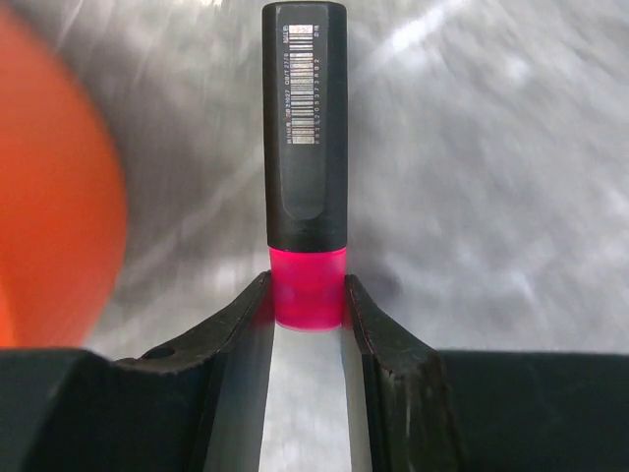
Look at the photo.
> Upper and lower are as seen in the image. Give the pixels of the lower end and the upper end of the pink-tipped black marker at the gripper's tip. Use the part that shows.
(310, 330) and (301, 1)
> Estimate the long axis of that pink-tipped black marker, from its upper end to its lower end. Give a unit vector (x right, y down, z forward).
x=0.02, y=0.94, z=0.33
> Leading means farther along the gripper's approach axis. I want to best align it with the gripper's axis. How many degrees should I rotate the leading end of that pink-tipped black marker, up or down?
turn it 59 degrees down
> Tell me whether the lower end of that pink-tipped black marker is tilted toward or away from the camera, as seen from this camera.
away
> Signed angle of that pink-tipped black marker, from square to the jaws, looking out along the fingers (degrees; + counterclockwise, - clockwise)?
1
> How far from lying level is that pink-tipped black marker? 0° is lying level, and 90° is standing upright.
7 degrees
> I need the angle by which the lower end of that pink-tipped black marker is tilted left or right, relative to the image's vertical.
1 degree right
